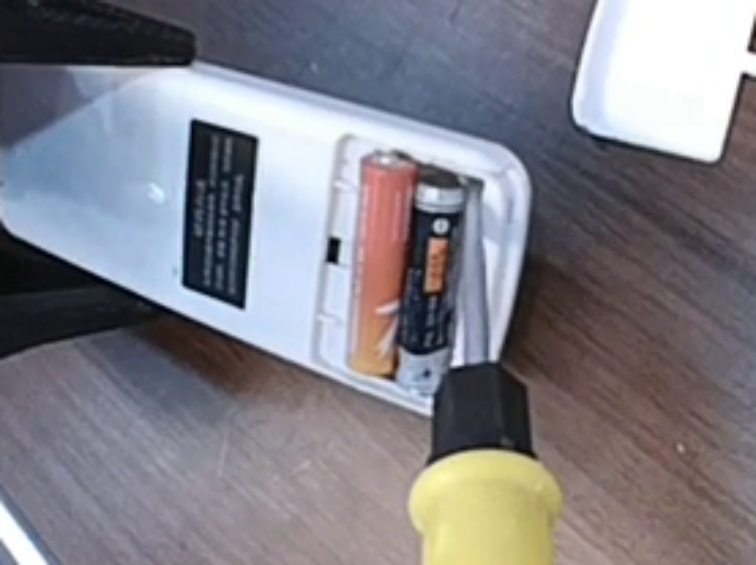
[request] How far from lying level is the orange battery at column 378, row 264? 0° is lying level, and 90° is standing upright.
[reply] 27 degrees.
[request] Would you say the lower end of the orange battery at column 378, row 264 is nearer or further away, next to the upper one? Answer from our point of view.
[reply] Further away.
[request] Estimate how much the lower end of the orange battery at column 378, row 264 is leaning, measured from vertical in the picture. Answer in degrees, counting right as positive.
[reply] -6
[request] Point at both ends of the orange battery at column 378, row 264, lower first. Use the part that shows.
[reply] column 367, row 375 and column 390, row 153
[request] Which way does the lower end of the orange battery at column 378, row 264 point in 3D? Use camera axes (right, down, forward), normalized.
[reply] x=-0.10, y=0.90, z=0.42
